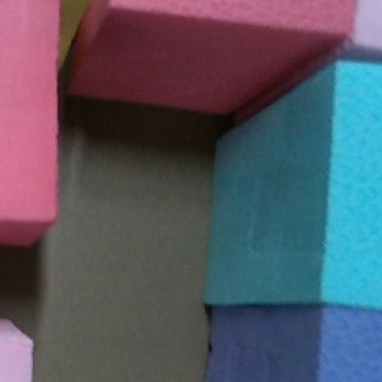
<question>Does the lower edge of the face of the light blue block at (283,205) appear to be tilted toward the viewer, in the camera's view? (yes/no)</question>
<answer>yes</answer>
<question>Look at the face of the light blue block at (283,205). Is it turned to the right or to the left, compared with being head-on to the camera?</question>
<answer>to the left</answer>
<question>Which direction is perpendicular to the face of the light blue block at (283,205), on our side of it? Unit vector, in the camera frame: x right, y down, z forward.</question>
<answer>x=-0.91, y=-0.14, z=-0.40</answer>
